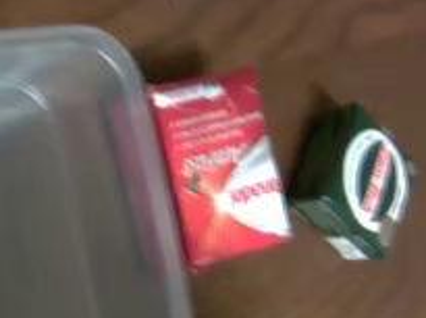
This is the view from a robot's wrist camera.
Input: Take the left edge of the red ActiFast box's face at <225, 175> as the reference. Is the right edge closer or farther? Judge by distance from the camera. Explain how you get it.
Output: Normal (right, down, forward): [0.75, -0.14, -0.65]
Result: farther
